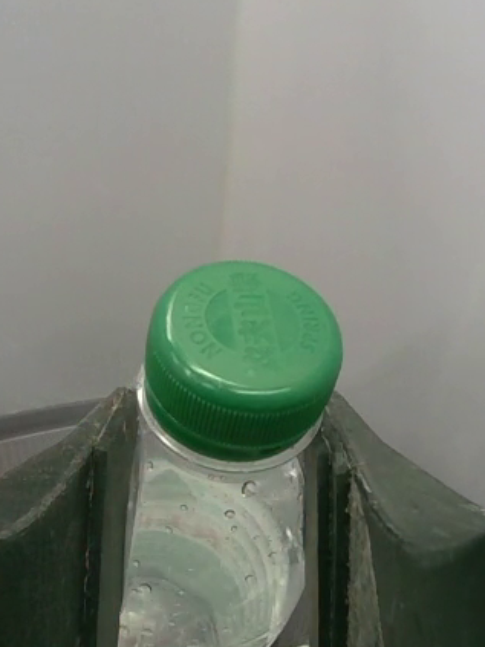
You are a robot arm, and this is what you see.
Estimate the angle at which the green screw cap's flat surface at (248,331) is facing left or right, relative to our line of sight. right by 10 deg
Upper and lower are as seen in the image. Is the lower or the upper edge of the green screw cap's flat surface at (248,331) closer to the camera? the lower edge
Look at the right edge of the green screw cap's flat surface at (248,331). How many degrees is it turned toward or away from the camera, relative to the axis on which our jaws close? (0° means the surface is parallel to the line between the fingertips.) away from the camera by 7 deg
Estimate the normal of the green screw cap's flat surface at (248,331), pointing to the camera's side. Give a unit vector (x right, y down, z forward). x=0.12, y=-0.64, z=-0.76
